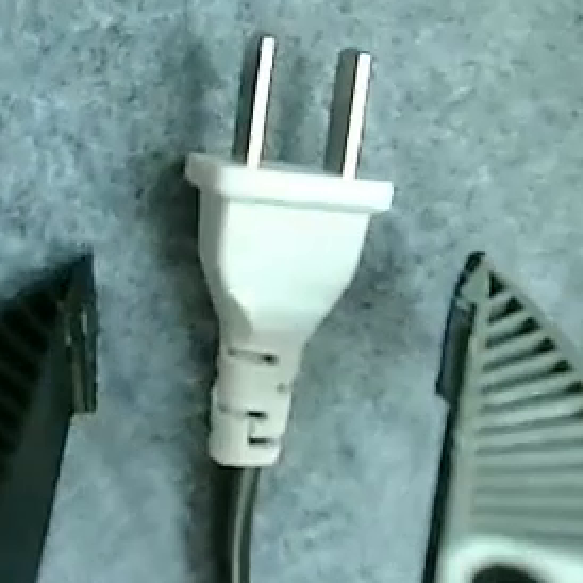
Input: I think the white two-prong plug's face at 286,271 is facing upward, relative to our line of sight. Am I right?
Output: No.
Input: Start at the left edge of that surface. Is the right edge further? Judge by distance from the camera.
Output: Yes.
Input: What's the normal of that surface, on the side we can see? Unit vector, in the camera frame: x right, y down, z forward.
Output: x=0.29, y=0.36, z=-0.89
